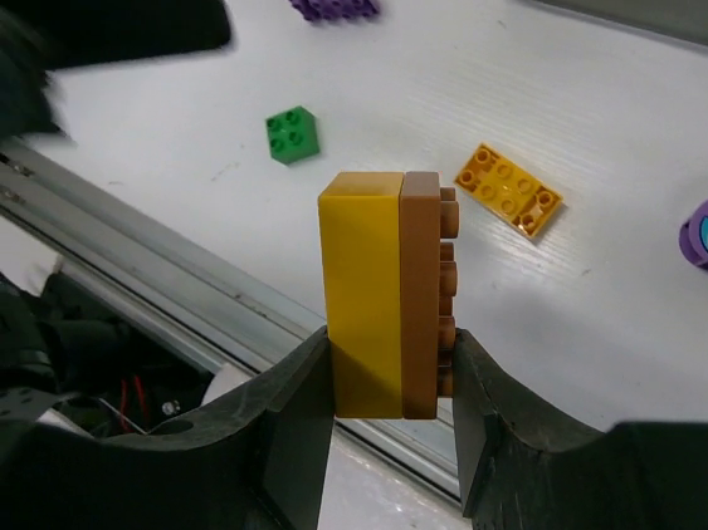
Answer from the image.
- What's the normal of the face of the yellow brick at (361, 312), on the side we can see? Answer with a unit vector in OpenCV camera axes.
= (-0.17, 0.34, -0.93)
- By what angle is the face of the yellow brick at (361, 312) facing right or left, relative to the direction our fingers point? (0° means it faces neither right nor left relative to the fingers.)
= 3 degrees left
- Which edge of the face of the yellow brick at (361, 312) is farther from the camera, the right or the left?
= left
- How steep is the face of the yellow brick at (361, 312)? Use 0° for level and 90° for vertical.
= 29 degrees
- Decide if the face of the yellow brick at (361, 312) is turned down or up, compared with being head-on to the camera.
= down
